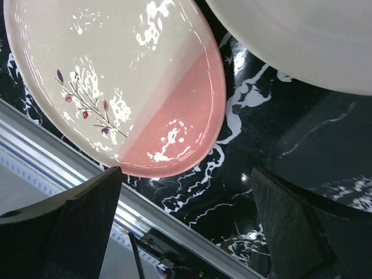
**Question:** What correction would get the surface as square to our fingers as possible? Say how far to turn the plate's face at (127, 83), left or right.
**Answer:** turn it 22° right

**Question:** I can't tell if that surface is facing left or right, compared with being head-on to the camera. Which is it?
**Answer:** left

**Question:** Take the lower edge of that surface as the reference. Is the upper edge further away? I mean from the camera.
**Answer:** no

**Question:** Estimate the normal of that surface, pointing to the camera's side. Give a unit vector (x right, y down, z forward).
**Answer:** (-0.37, 0.55, -0.75)

